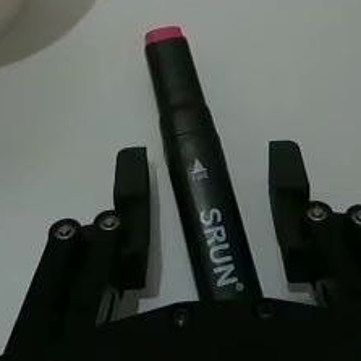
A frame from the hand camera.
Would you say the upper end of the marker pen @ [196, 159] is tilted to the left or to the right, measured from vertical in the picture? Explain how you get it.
Ends: upper [162, 27]; lower [234, 305]
Result: To the left.

